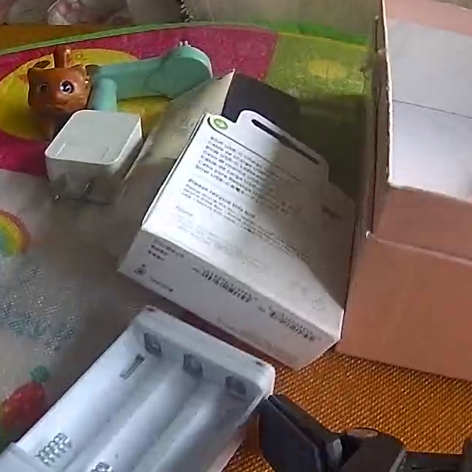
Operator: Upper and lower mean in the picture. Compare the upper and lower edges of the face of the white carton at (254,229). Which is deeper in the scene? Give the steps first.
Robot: Normal (right, down, forward): x=0.36, y=-0.61, z=-0.70
Result: the upper edge
